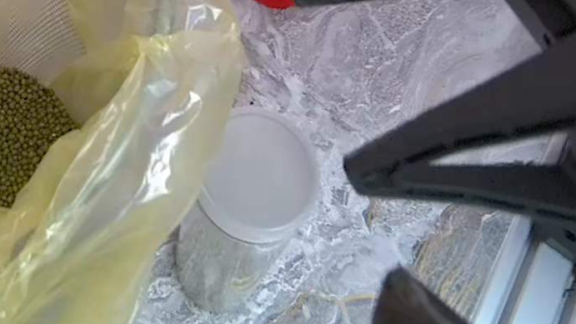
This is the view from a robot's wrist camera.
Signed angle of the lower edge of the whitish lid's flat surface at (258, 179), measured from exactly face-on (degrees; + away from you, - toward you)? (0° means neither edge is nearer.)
-20

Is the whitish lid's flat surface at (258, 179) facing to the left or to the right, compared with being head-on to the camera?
right

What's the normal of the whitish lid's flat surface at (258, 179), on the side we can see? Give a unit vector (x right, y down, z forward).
[0.19, -0.37, -0.91]

